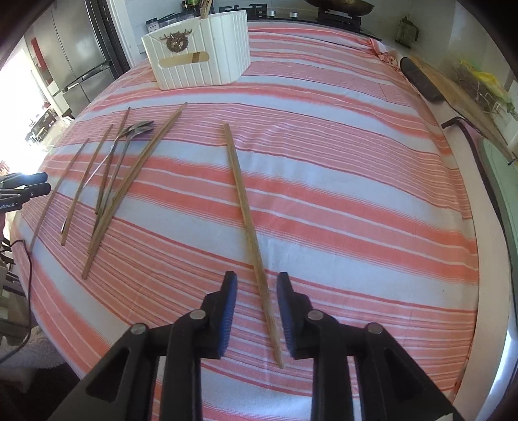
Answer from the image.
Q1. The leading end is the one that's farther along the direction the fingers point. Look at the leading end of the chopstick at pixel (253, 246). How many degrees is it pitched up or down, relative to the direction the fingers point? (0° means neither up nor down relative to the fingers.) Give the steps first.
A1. Ends: upper (226, 122); lower (282, 368)
Axis, lower to upper (right, down, forward): x=-0.22, y=-0.85, z=0.48
Fingers: x=-0.02, y=-0.19, z=0.98
Result: 49 deg up.

